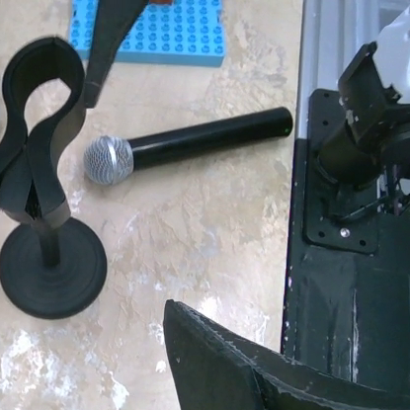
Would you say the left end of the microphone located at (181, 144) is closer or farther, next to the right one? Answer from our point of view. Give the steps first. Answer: Ends: left (84, 168); right (292, 118)
Axis, right to left (right, down, forward): (-0.83, 0.23, -0.51)
Result: closer
